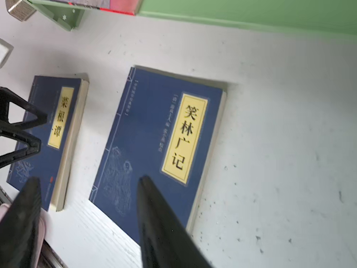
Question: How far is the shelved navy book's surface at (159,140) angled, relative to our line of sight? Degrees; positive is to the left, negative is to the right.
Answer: 23

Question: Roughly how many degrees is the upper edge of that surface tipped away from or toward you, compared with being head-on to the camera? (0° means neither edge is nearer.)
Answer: 7° away.

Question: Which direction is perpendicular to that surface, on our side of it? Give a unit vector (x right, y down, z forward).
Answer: [-0.32, -0.14, -0.94]

